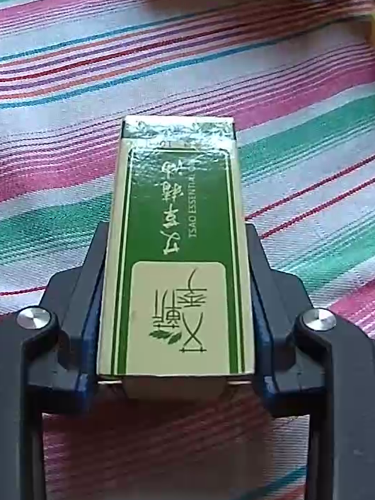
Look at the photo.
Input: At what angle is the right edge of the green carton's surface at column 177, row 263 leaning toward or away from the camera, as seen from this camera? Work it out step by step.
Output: Normal (right, down, forward): x=0.02, y=-0.45, z=-0.89
Result: 0°
